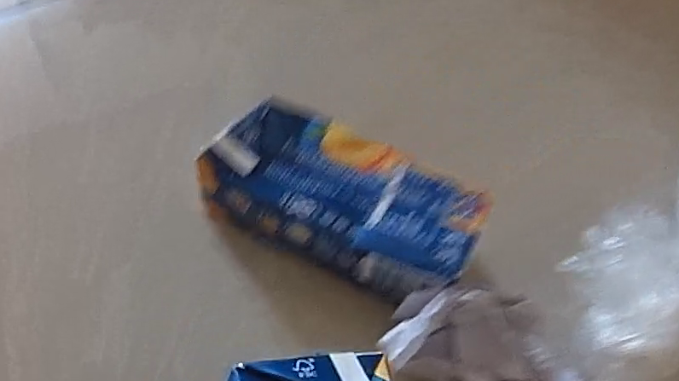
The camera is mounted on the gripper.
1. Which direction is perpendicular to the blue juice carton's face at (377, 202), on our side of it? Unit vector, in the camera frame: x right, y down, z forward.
(0.01, -0.56, -0.83)
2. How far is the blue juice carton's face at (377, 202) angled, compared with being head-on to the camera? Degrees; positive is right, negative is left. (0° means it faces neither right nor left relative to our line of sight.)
4
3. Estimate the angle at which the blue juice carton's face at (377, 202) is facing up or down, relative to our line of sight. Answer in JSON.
{"direction": "up", "degrees": 33}
